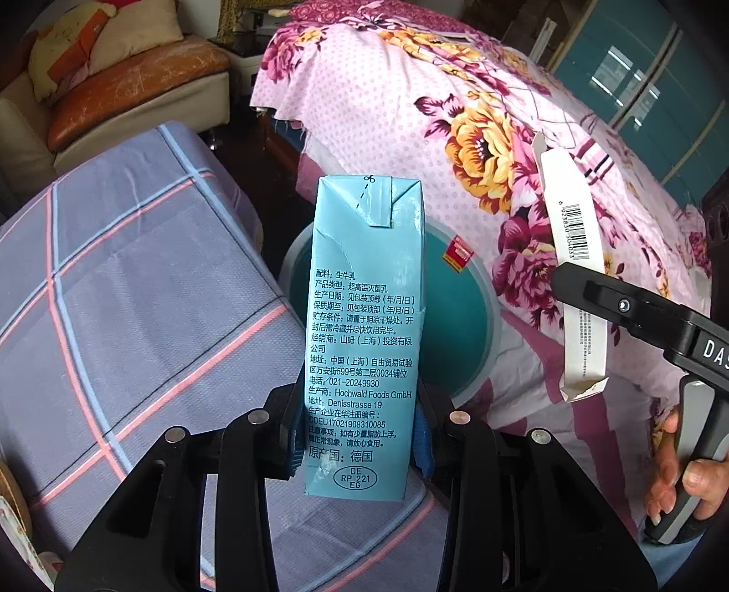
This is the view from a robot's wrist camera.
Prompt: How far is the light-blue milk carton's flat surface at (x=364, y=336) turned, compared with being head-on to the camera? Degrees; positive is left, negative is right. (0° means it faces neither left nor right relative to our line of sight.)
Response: 0

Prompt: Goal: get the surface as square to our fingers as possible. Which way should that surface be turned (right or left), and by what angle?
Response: Turn it 2 degrees right.

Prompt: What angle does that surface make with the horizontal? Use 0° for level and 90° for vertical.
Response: 24 degrees.

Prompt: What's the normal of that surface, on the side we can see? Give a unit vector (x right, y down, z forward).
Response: (0.01, -0.10, -0.99)

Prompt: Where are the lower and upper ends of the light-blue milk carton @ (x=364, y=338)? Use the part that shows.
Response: (x=354, y=499) and (x=372, y=175)

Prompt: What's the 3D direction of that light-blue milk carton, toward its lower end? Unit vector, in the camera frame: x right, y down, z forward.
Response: (-0.05, 0.99, -0.11)

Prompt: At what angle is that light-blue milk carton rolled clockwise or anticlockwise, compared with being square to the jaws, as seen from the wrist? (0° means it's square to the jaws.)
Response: 3 degrees clockwise.

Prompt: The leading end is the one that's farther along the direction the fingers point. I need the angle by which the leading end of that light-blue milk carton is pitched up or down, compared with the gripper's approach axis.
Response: 69 degrees up.

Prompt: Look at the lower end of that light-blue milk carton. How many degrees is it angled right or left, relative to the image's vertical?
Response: 3 degrees left.

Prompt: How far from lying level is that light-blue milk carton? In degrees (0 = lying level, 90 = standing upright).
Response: 20 degrees.

